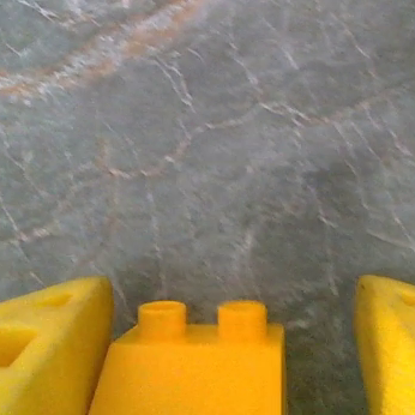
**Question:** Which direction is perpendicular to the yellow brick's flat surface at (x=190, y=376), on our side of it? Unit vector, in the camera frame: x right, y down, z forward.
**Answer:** (0.03, -0.63, -0.78)

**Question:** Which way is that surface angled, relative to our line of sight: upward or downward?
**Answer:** Up

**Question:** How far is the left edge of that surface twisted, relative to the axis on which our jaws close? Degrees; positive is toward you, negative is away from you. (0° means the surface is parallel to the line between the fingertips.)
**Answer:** 4

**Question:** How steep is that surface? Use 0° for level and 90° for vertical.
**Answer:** 41°

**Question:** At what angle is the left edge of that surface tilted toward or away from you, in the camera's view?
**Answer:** 0°

